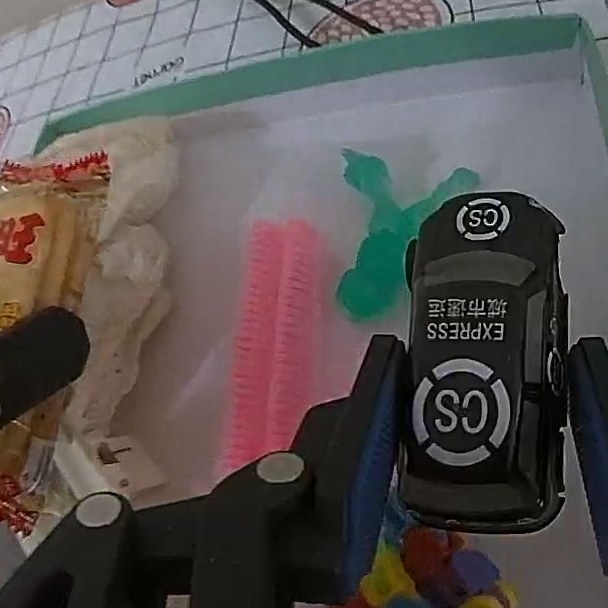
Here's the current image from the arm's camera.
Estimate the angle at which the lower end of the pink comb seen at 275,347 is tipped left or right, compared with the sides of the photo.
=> left by 8 deg
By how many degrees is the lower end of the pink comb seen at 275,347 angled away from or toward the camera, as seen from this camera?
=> toward the camera by 18 deg
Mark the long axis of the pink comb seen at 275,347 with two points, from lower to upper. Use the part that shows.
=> 259,477 and 296,218
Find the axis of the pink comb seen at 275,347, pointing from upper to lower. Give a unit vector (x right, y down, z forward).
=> (-0.14, 0.92, -0.36)
